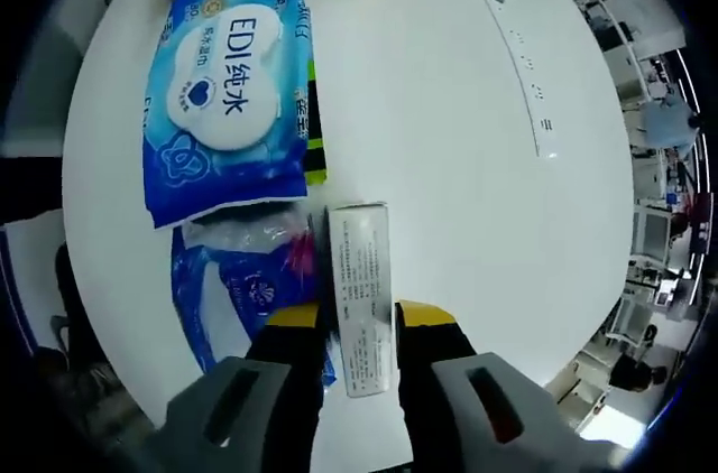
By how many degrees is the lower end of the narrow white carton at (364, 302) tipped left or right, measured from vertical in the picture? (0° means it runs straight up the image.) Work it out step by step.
Ends: lower (367, 396); upper (361, 205)
Result: Right by 2°.
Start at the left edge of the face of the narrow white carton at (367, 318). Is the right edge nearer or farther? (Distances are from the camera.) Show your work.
Normal (right, down, forward): [0.23, 0.15, -0.96]
Result: Farther.
